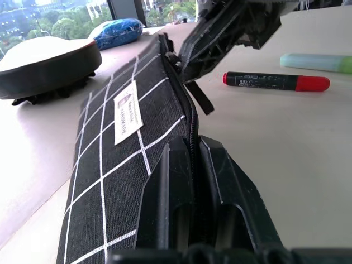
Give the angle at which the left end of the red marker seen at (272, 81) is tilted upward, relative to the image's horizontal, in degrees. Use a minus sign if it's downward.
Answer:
4
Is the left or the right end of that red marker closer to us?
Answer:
Right
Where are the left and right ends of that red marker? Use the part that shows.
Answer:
(223, 78) and (329, 86)
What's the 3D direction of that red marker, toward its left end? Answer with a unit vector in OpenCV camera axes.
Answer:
x=-0.84, y=-0.19, z=0.51
